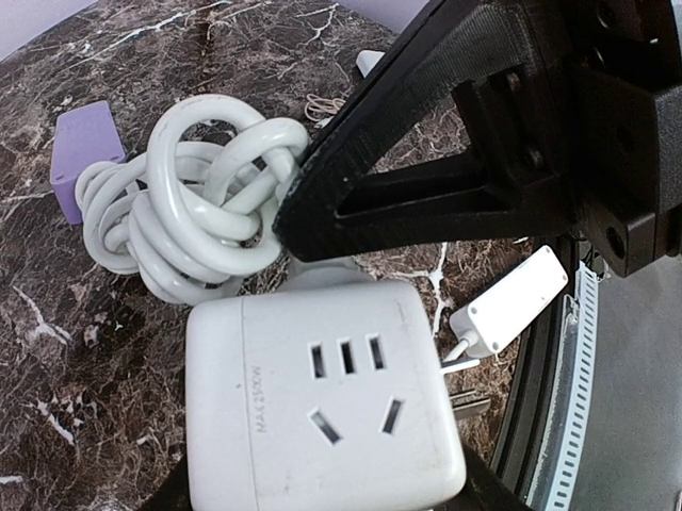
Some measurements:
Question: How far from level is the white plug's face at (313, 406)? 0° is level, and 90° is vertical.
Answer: 17 degrees

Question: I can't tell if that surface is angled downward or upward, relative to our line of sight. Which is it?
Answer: Up

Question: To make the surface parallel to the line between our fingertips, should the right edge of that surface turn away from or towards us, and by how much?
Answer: Turn it 3 degrees towards us

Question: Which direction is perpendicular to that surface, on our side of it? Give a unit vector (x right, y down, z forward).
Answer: [0.05, -0.58, -0.81]

